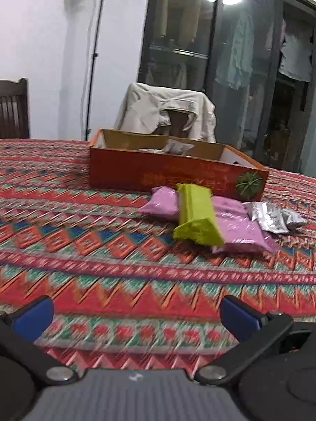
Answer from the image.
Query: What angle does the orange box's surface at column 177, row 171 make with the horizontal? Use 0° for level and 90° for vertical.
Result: 88 deg
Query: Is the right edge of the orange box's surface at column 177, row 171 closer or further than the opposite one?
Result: further
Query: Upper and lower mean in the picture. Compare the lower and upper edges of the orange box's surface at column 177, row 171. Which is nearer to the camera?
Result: upper
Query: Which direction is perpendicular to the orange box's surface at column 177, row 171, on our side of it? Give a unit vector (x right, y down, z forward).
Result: x=0.14, y=0.47, z=-0.87
